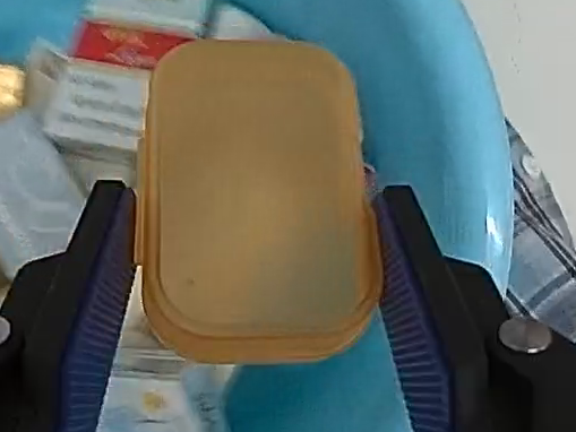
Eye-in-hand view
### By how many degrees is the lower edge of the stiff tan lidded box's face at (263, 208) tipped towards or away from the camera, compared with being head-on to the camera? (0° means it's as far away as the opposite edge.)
19° towards the camera

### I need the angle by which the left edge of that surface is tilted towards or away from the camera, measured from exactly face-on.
2° towards the camera

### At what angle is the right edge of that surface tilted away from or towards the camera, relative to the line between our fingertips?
1° away from the camera

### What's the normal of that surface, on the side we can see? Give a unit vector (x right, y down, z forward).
[0.07, -0.32, -0.95]

